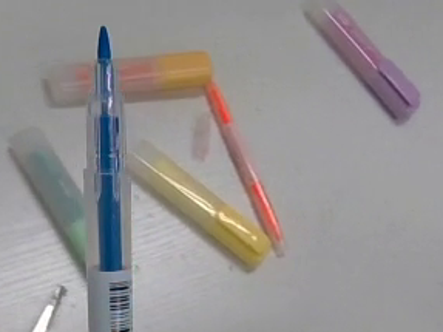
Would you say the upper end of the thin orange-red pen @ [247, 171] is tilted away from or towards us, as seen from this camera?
Away from us
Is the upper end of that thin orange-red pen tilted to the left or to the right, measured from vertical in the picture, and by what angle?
24° to the left
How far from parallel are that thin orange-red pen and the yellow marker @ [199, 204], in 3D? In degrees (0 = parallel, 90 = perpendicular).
29°
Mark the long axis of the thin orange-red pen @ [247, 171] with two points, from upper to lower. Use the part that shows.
[207, 83] and [284, 255]
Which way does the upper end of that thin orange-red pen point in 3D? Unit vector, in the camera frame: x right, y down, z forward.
(-0.41, -0.85, 0.32)
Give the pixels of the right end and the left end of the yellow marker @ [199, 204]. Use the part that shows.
[265, 257] and [131, 150]
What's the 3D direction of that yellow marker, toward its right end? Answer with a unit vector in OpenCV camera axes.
(0.79, 0.61, -0.12)
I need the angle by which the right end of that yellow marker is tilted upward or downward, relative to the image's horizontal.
39° downward
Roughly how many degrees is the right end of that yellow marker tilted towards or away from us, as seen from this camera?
7° towards us
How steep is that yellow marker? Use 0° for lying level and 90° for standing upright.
5°
